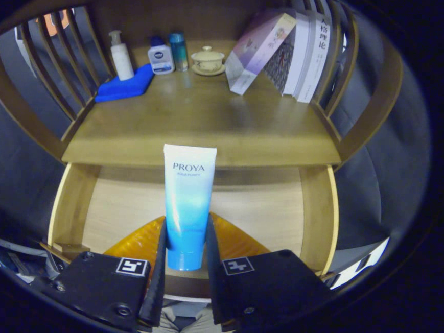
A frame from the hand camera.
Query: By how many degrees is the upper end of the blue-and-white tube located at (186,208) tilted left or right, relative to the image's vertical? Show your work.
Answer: Ends: upper (189,145); lower (183,270)
Result: 3 degrees right
